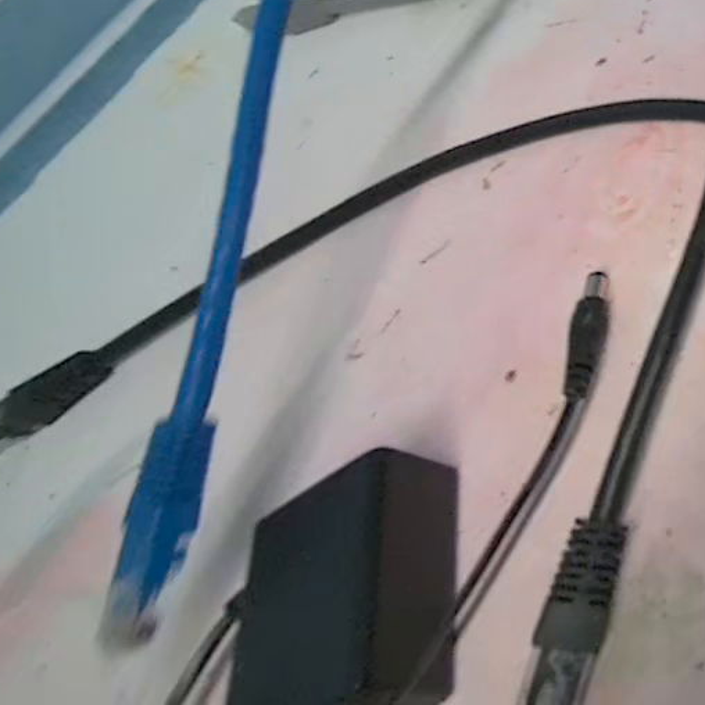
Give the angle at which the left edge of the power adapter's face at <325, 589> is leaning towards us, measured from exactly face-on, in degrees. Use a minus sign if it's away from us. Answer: -51
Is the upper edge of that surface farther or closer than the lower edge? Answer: farther
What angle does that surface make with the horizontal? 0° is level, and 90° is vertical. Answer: 0°
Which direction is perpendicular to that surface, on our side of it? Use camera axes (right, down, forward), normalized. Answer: (-0.74, -0.38, -0.56)
